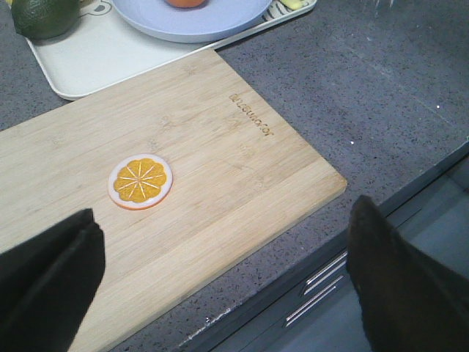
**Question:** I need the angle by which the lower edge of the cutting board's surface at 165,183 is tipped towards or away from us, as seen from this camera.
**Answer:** Towards by 32°.

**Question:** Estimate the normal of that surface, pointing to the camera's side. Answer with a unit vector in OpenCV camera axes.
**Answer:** x=0.01, y=-0.54, z=-0.84

